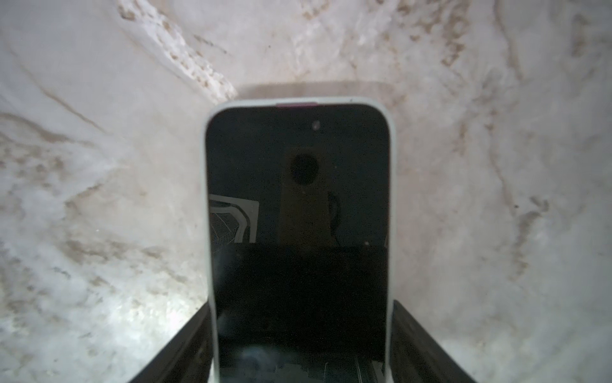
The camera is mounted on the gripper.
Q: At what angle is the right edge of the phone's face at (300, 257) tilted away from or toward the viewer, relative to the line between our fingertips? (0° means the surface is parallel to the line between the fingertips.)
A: toward by 1 degree
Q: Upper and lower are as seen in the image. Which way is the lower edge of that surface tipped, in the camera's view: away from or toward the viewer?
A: away
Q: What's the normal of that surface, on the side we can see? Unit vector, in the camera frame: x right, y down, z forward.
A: (0.02, 0.09, -1.00)
